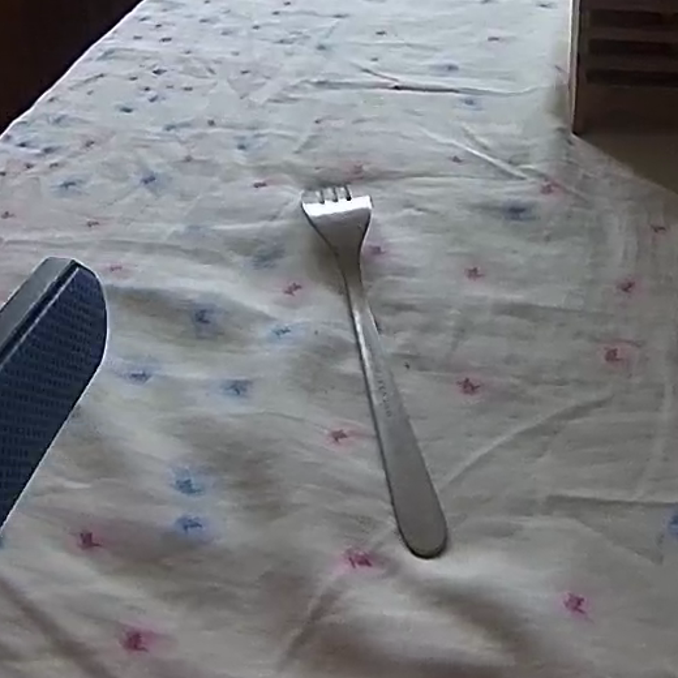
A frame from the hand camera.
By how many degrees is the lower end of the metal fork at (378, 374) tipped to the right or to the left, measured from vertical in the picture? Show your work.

Ends: lower (432, 558); upper (328, 186)
Result: Right by 16 deg.

